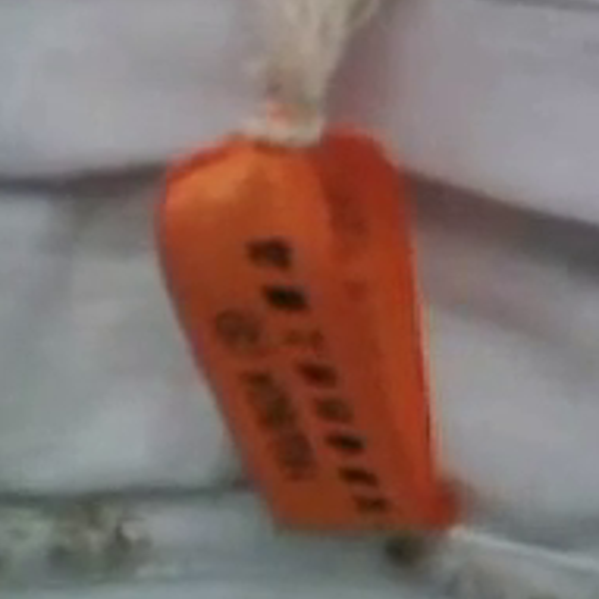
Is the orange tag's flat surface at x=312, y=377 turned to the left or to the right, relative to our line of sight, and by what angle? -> 3° left
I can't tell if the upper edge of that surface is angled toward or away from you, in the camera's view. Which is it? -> toward
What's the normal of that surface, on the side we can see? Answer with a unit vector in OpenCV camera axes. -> [-0.04, 0.79, -0.62]
